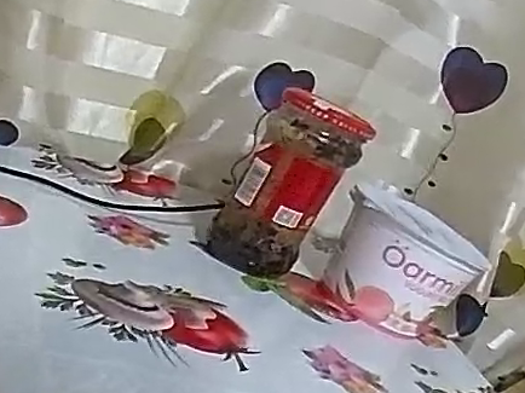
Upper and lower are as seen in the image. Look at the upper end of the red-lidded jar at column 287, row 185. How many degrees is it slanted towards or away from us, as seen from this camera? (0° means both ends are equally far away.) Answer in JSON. {"direction": "towards", "degrees": 11}
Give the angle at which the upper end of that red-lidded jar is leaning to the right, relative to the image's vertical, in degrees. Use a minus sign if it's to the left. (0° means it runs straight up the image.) 30
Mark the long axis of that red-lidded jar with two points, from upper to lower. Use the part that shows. column 336, row 103 and column 239, row 270
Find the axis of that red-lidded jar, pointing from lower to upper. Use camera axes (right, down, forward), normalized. (0.44, -0.87, -0.22)
